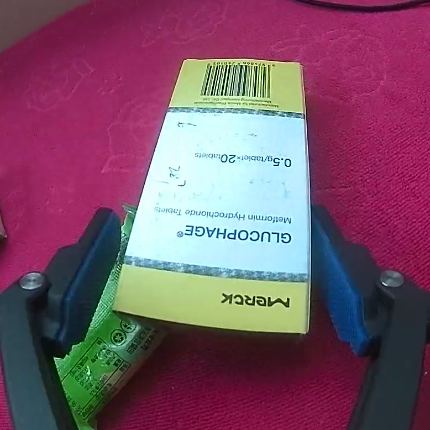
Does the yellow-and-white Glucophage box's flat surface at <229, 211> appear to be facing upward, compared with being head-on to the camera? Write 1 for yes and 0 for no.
1

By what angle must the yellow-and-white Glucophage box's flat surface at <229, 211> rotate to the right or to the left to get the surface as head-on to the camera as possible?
Turn it 3° right

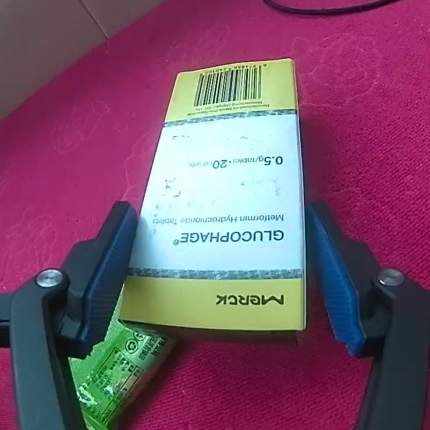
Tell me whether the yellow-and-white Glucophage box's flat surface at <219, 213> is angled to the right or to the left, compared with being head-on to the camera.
Left

